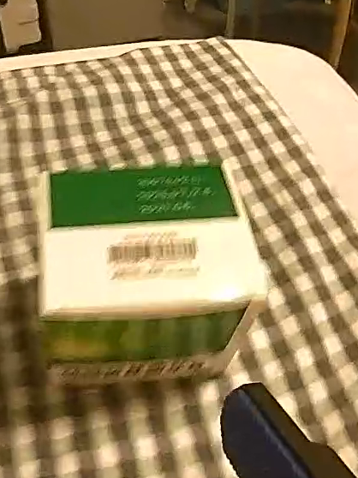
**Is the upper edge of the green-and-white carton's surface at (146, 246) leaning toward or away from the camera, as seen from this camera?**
Away from the camera

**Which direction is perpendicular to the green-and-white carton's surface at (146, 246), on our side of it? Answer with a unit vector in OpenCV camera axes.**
(0.14, -0.57, -0.81)

